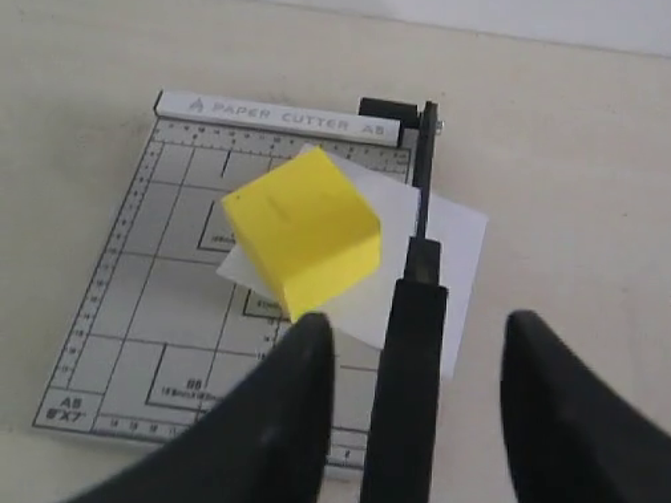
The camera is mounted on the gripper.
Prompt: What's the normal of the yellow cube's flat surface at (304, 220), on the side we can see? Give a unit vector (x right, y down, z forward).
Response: x=-0.06, y=-0.43, z=-0.90

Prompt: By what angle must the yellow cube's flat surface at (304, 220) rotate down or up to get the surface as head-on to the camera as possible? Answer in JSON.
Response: {"turn": "down", "degrees": 28}

